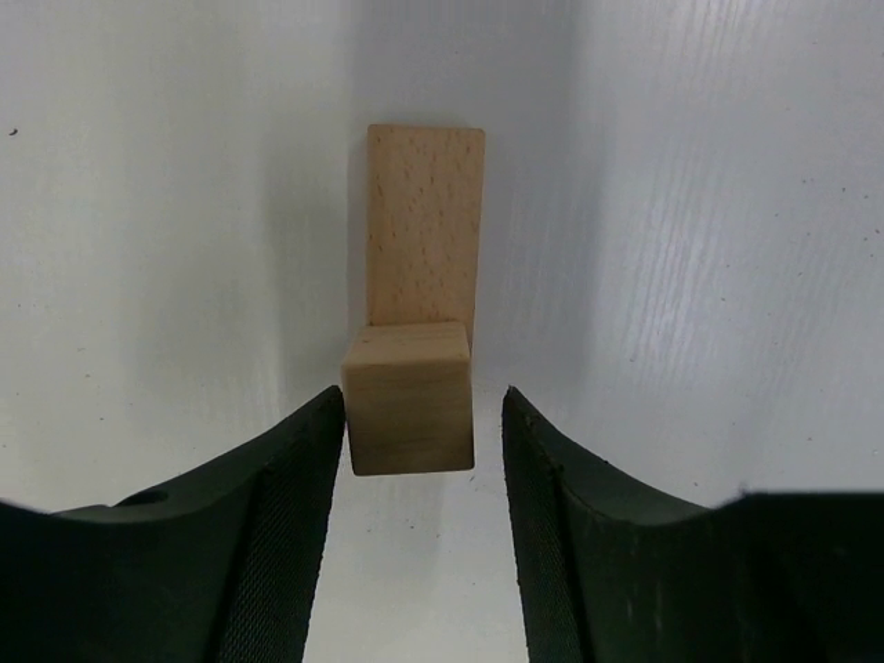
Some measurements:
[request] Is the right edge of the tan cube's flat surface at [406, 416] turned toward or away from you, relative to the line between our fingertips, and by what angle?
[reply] Away from me by 1°.
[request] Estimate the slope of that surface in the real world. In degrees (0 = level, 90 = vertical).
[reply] 3°.
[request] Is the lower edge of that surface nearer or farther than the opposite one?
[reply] Farther.
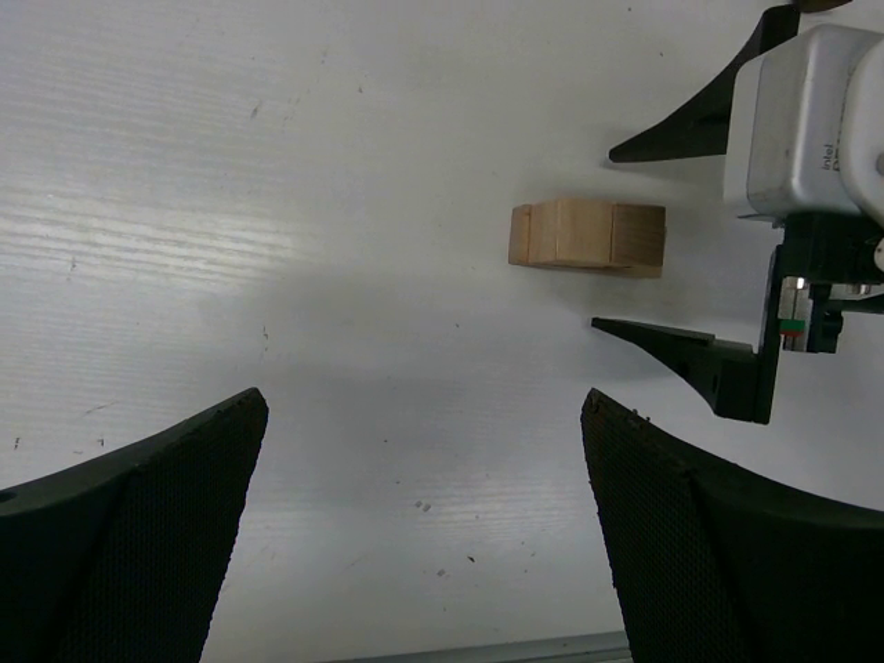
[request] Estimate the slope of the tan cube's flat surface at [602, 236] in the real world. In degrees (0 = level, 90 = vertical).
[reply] 1°.
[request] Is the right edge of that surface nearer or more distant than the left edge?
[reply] More distant.
